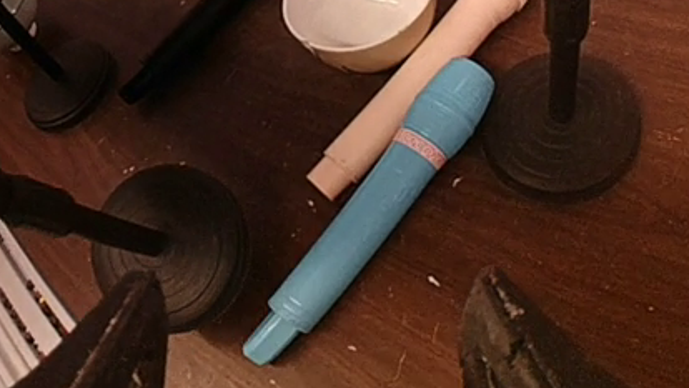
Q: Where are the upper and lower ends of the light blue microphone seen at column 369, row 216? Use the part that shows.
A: column 479, row 65 and column 249, row 359
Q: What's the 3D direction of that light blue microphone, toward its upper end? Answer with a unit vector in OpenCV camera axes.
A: (0.61, -0.79, 0.04)
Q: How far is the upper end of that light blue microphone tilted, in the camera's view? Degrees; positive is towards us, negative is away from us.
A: -2
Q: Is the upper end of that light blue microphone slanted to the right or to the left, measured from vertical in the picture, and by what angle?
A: right by 38 deg
